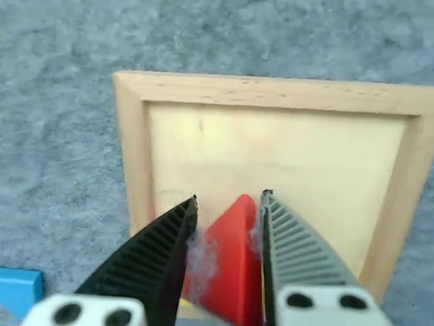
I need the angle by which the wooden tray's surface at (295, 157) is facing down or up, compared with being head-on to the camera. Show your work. Normal (right, down, forward): (-0.03, 0.39, -0.92)
Result: 23 degrees down.
